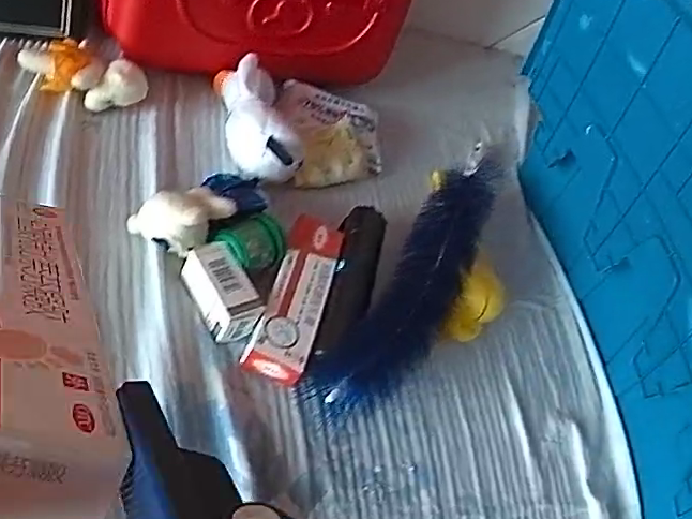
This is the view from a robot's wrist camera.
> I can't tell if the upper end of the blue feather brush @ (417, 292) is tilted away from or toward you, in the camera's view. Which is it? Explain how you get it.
Ends: upper (487, 150); lower (334, 427)
Axis, lower to upper (right, down, forward): (0.43, -0.56, 0.71)
Result: away from me
